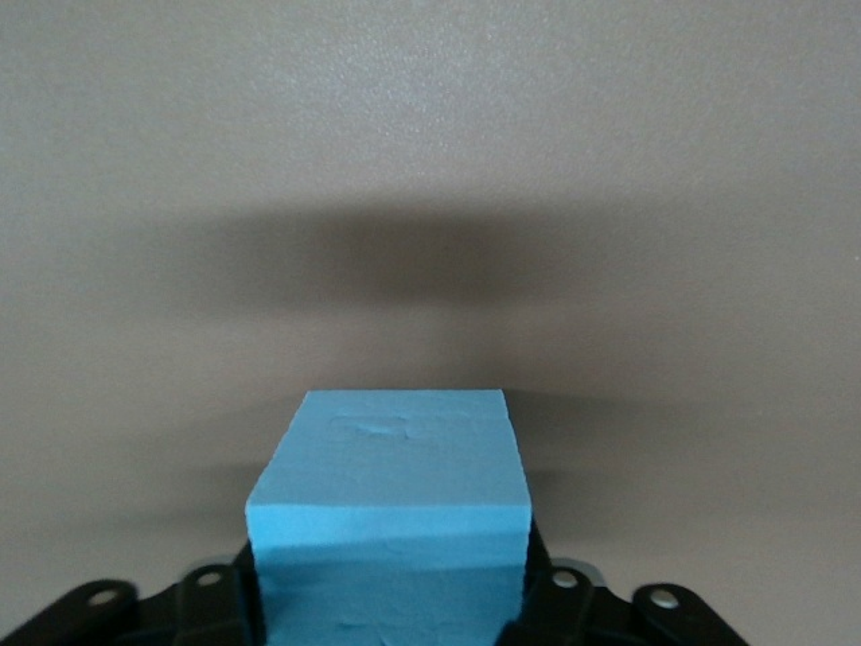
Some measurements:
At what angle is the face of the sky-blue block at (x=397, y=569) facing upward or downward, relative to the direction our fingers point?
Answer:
13 degrees down
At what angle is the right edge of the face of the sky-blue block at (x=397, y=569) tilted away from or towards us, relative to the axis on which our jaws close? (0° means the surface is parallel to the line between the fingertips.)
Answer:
0 degrees
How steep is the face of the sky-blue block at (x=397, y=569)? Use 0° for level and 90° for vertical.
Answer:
1 degree
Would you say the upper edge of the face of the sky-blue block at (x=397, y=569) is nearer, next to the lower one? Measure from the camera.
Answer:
yes
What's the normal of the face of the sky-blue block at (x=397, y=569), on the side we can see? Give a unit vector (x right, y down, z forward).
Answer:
(-0.01, 0.29, -0.96)
